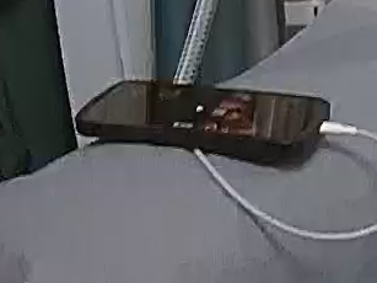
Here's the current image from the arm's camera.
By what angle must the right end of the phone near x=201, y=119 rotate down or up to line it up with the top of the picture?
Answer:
turn it 7° up
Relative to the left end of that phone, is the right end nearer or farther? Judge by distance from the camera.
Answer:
nearer
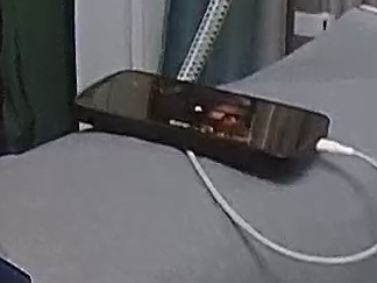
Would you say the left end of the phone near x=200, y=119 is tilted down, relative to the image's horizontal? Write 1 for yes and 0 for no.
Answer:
0
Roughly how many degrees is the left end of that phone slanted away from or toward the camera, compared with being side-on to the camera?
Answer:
25° away from the camera
